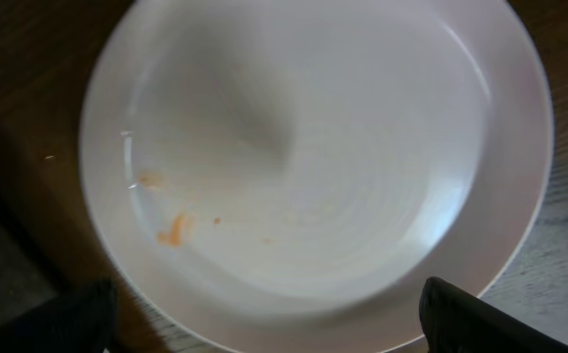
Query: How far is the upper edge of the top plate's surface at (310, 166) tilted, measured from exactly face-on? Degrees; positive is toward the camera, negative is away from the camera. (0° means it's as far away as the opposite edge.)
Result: 18
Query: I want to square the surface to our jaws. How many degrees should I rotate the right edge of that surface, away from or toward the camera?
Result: Turn it away from the camera by 3°.
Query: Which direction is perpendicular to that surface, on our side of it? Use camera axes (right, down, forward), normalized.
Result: (-0.01, 0.33, -0.94)
